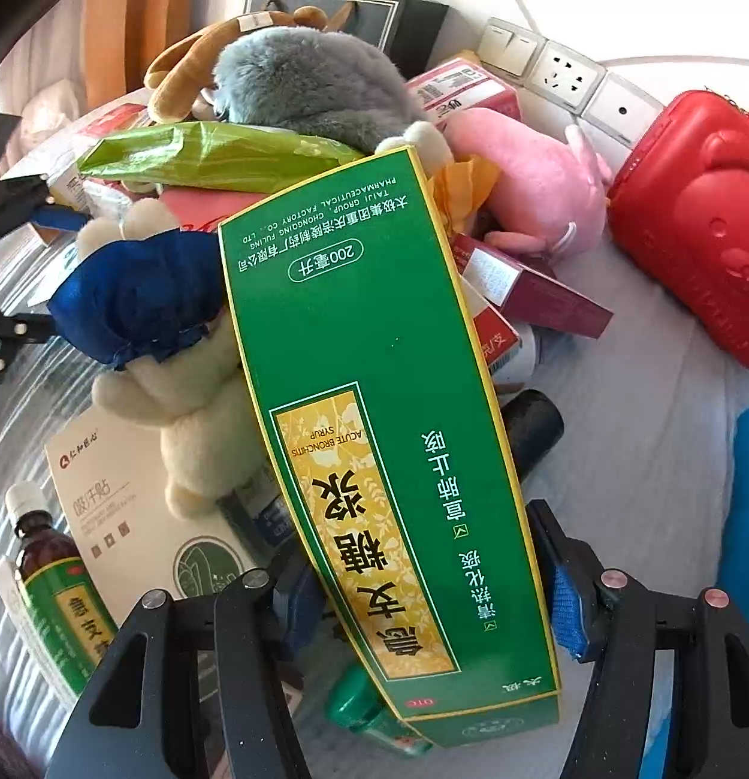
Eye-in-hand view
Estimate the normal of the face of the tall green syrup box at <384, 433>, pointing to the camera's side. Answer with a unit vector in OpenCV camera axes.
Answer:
x=-0.16, y=0.05, z=-0.99
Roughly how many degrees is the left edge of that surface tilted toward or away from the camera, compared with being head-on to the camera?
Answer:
8° away from the camera
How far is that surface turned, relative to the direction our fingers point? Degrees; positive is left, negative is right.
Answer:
0
